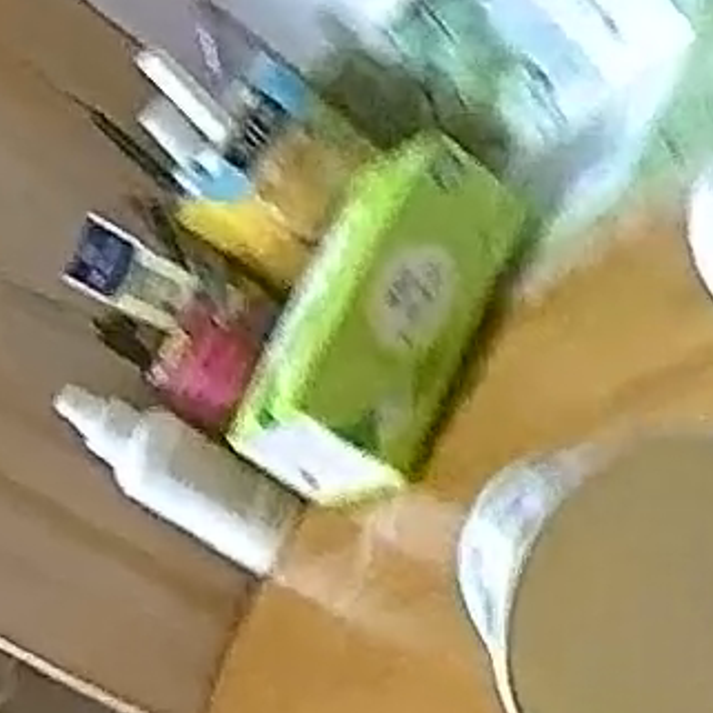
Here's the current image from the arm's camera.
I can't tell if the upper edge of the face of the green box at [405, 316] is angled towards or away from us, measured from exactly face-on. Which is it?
away from us
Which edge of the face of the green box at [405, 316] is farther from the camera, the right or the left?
the right edge
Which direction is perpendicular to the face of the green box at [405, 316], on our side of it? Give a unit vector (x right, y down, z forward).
x=0.38, y=-0.18, z=-0.91
